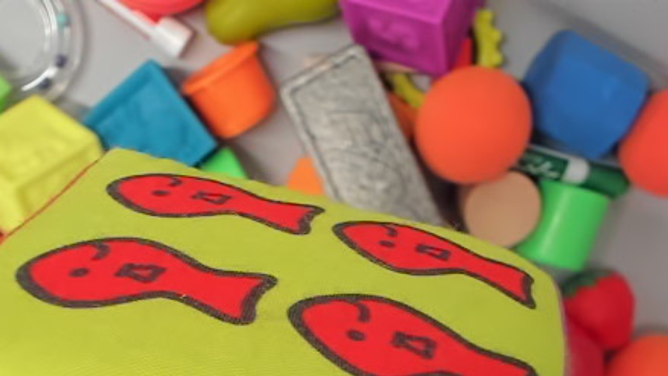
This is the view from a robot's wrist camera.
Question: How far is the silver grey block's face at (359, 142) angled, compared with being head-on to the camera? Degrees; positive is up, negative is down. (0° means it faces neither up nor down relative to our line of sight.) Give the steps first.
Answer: Normal (right, down, forward): x=-0.12, y=-0.03, z=-0.99
Result: 5

